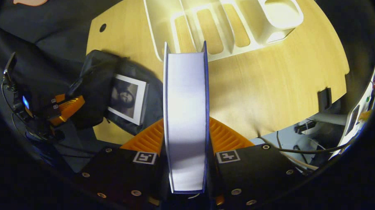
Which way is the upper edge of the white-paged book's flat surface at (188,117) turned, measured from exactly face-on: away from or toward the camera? Toward the camera
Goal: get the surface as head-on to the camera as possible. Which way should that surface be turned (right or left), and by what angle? Turn it left by 2°
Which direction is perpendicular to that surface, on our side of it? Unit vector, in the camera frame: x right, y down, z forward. (0.02, 0.09, -1.00)
